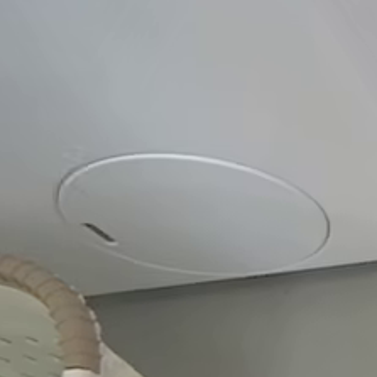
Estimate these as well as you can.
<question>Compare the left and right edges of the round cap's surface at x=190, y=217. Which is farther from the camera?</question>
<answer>Left</answer>
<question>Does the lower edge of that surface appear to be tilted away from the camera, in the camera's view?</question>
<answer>Yes</answer>
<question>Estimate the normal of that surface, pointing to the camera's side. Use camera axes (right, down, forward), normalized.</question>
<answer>(-0.19, 0.83, -0.52)</answer>
